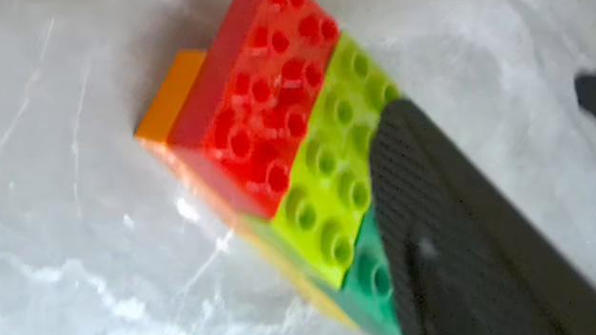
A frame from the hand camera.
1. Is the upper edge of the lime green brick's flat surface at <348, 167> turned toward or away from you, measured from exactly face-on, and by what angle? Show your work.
Normal (right, down, forward): [0.65, 0.11, -0.75]
Result: 8 degrees toward
